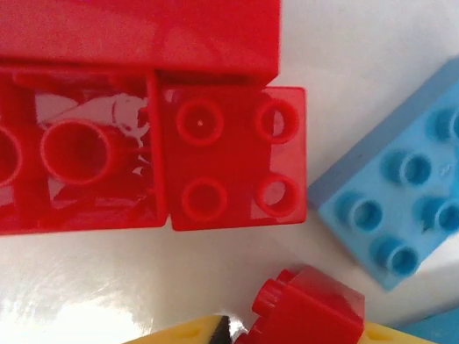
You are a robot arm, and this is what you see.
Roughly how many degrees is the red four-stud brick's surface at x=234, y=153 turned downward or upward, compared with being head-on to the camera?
2 deg down.

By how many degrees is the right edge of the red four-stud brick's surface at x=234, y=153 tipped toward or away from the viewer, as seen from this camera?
7 deg away.

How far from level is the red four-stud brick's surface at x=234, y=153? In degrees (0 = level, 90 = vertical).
3 deg.

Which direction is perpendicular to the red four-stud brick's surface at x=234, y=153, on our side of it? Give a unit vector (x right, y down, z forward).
[0.11, 0.09, -0.99]

